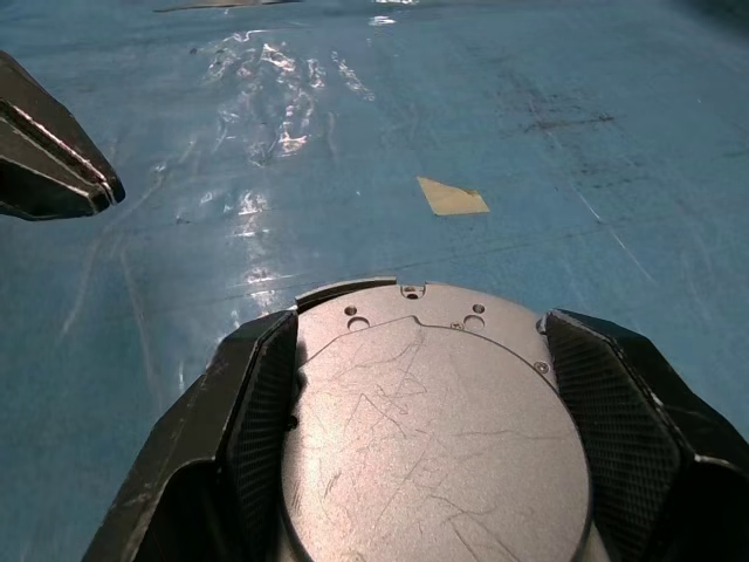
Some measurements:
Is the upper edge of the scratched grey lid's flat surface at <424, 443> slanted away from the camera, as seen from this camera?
yes
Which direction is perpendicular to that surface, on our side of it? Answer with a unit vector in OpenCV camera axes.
x=-0.03, y=-0.72, z=-0.69
